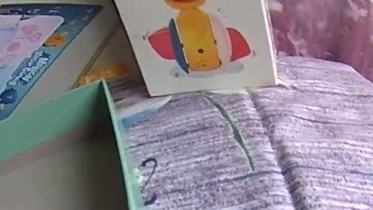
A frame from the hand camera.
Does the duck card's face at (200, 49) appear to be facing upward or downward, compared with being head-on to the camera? downward
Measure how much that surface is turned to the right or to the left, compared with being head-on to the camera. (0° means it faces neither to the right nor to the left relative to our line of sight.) to the left by 7 degrees
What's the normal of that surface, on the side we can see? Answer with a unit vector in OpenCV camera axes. x=-0.15, y=0.43, z=-0.89
